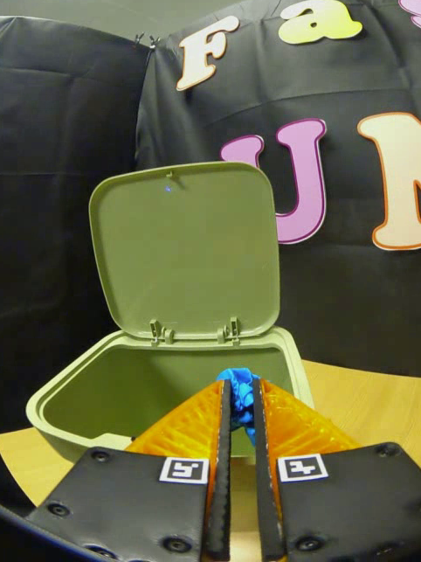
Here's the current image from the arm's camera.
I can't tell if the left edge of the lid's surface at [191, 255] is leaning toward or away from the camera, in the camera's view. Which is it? Away from the camera
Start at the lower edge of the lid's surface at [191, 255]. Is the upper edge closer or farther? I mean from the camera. Closer
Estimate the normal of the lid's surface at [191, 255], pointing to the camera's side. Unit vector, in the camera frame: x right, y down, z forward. x=-0.09, y=0.27, z=-0.96
